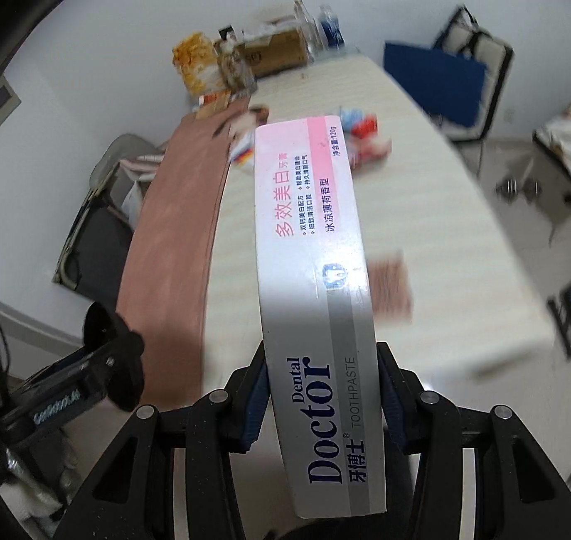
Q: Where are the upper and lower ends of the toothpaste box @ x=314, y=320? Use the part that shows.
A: x=298, y=118 and x=336, y=518
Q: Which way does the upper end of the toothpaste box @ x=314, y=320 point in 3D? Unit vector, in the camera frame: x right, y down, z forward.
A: (-0.07, -0.98, 0.19)
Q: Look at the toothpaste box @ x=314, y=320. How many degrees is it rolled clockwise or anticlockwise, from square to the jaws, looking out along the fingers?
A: Anticlockwise by 6 degrees.
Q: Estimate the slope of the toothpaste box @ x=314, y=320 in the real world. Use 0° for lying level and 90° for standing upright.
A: 16 degrees.
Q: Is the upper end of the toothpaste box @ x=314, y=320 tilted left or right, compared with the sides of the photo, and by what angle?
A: Left by 5 degrees.
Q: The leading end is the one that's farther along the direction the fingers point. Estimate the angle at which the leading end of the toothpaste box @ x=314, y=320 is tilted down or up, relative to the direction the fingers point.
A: Up by 67 degrees.
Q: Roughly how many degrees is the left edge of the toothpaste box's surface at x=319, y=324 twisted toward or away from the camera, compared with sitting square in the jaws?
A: Away from the camera by 2 degrees.
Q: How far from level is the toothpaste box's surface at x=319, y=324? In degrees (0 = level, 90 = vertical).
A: 19 degrees.
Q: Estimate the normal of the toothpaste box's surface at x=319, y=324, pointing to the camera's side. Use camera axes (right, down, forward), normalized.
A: (-0.18, -0.18, -0.97)
